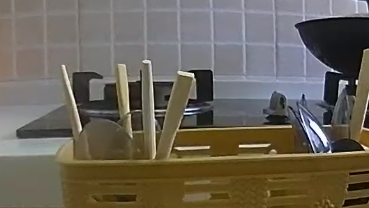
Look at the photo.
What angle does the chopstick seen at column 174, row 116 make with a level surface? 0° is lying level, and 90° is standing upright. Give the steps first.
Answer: Ends: lower column 159, row 160; upper column 188, row 72
Axis, upper to lower (right, down, forward): [-0.27, 0.80, 0.54]
Up: [-0.03, -0.99, -0.13]
Result: 59°.
